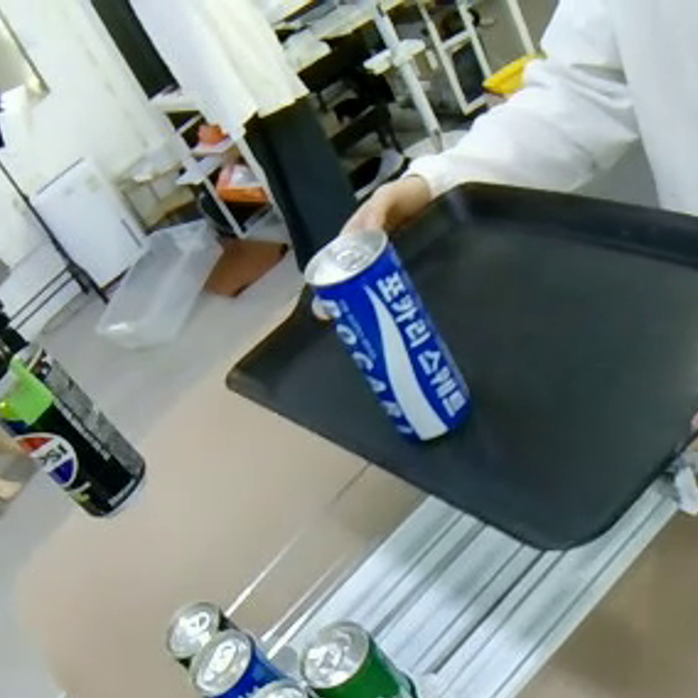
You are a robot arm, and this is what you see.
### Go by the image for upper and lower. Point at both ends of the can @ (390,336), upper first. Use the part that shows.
(336,237) and (444,434)

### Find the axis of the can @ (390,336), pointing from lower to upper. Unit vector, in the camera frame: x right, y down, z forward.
(-0.46, -0.78, -0.43)

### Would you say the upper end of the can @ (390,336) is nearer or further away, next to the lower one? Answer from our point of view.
Nearer.

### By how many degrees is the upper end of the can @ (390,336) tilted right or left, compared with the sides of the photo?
29° left.

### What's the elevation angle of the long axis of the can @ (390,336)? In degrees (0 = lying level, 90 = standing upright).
85°.

